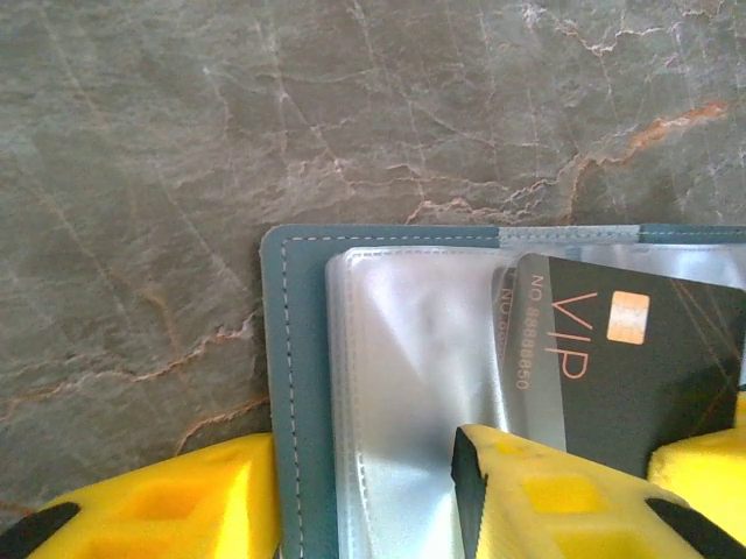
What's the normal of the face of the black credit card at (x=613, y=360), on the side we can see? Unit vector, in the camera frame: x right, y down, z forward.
x=0.11, y=0.02, z=-0.99
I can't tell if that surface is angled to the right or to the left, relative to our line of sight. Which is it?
right
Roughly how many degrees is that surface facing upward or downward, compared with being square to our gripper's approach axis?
24° up
